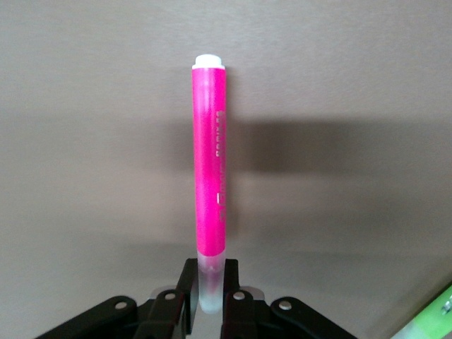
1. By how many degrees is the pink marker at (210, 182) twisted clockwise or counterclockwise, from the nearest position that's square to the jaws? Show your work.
Ends: lower (211, 313); upper (209, 54)
Axis, upper to lower (right, down, forward): (-0.01, 0.97, 0.24)
Fingers: (0.01, -0.08, 1.00)
Result: 2 degrees clockwise
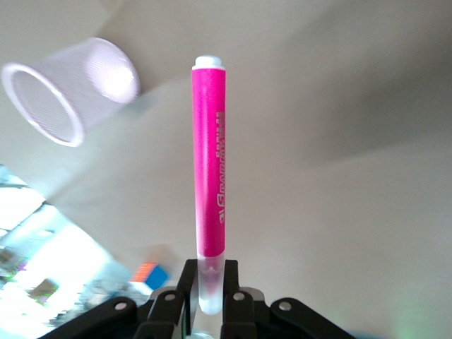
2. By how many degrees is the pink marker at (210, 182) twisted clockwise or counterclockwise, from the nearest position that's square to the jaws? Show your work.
Ends: lower (211, 313); upper (209, 56)
Axis, upper to lower (right, down, forward): (-0.01, 0.93, 0.36)
Fingers: (0.01, -0.08, 1.00)
Result: 2 degrees clockwise
